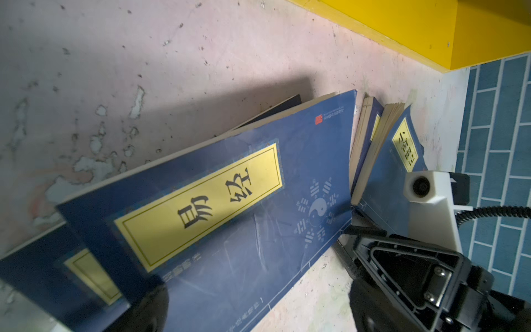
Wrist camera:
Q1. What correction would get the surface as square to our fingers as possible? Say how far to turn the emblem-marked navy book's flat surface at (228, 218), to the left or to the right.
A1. turn it to the left by 35 deg

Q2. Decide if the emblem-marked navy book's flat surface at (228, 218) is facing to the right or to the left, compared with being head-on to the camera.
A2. to the right

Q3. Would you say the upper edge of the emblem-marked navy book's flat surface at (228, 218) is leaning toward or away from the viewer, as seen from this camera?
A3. toward the viewer

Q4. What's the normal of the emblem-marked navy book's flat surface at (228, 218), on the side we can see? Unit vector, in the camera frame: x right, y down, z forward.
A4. [0.61, 0.17, -0.77]

